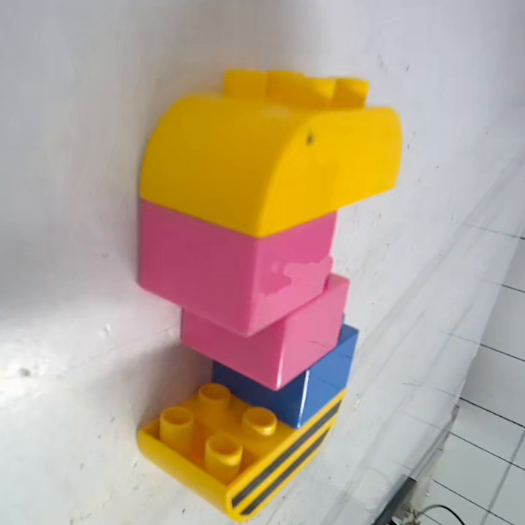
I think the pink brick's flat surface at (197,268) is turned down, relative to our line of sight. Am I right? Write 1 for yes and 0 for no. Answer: 1
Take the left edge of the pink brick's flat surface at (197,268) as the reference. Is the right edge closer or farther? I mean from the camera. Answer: closer
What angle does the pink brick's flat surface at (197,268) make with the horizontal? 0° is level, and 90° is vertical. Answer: 85 degrees
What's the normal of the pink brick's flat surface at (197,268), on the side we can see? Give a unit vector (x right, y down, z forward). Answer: x=-0.47, y=0.26, z=-0.84
